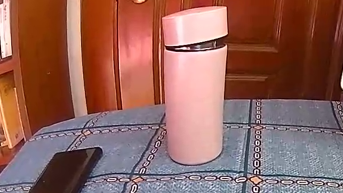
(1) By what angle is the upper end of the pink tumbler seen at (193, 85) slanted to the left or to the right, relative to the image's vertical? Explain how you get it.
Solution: Ends: upper (194, 7); lower (197, 164)
Result: 1° left
